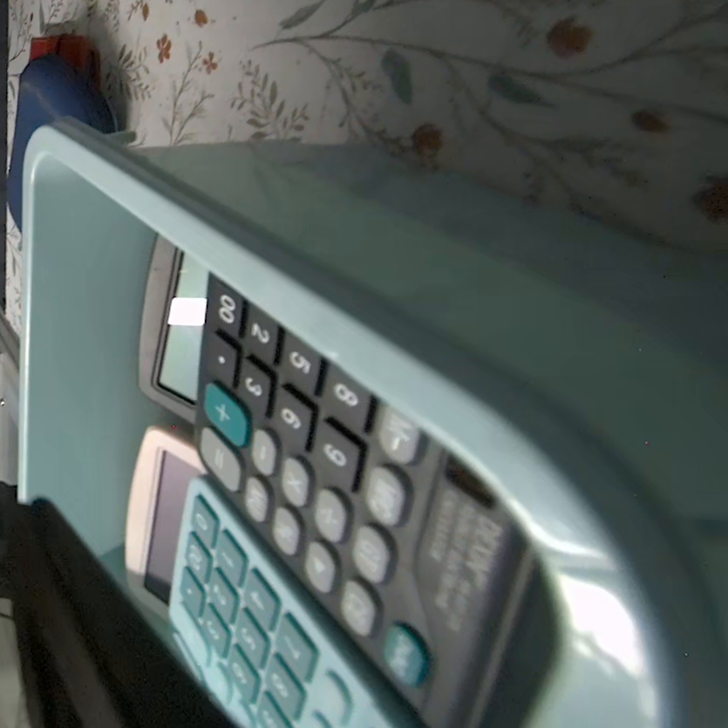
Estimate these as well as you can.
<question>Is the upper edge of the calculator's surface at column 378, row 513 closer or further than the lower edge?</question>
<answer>Closer.</answer>
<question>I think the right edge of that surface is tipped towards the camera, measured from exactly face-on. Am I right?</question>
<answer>Yes.</answer>
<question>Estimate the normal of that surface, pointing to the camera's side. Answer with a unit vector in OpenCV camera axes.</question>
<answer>(-0.69, 0.24, -0.68)</answer>
